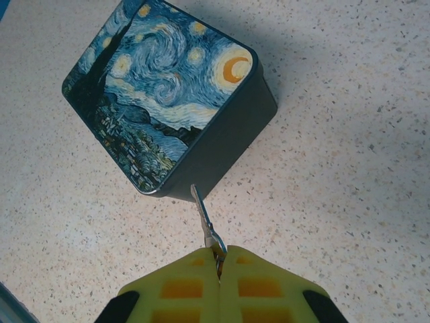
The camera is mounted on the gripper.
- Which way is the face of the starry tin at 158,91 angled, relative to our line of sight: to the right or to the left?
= Left.
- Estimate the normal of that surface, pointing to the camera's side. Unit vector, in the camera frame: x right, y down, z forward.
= [-0.42, -0.23, -0.88]
